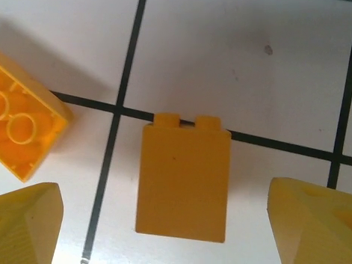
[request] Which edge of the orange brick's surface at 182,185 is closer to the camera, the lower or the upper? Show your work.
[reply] Normal (right, down, forward): x=-0.05, y=0.08, z=-1.00
Result: upper
